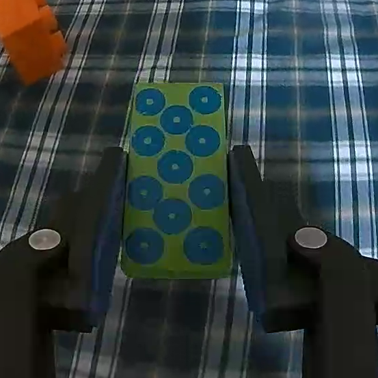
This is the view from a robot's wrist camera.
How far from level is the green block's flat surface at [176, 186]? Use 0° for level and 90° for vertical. 7°
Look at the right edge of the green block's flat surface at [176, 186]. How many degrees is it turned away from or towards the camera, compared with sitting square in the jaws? Towards by 3°
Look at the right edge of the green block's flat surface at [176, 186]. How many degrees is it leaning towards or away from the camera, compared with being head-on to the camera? Towards by 3°
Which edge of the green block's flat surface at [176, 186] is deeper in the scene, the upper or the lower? Upper
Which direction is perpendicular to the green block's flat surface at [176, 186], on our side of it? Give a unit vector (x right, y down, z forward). [-0.03, -0.27, -0.96]
